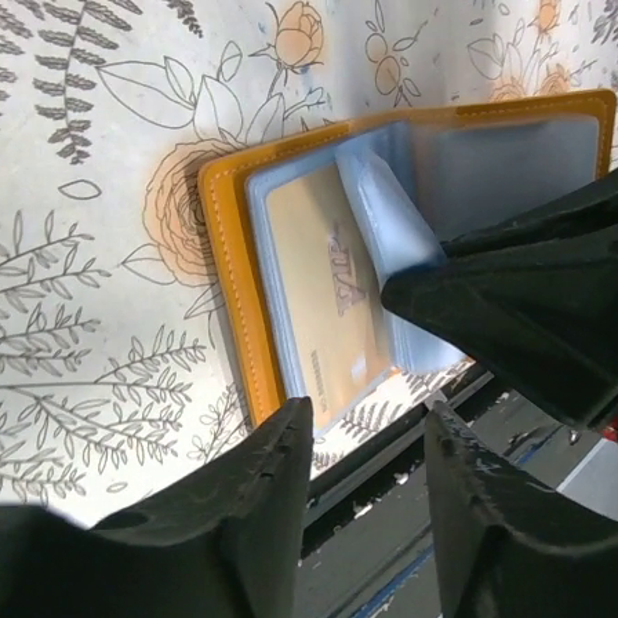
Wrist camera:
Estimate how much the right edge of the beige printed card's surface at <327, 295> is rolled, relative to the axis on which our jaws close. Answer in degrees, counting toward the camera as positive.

-48

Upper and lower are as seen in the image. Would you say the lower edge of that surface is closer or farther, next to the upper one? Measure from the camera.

farther

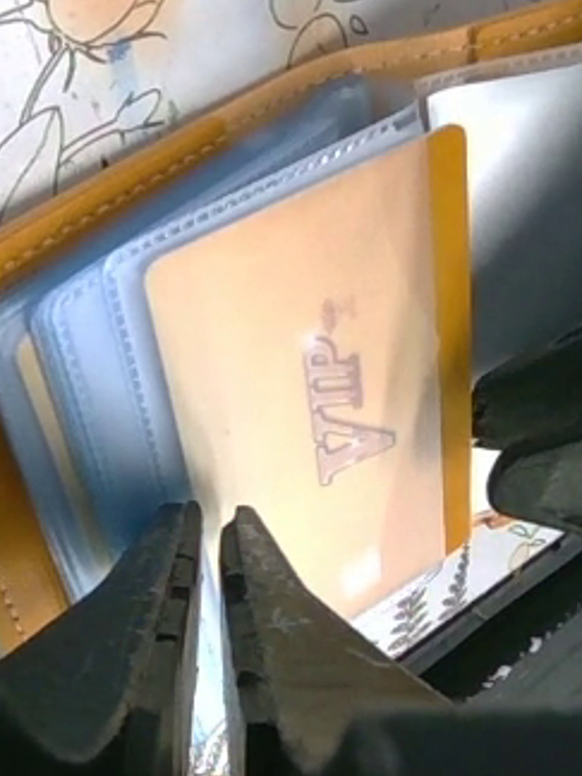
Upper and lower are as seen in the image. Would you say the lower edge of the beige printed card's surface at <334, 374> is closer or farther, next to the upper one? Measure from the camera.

farther

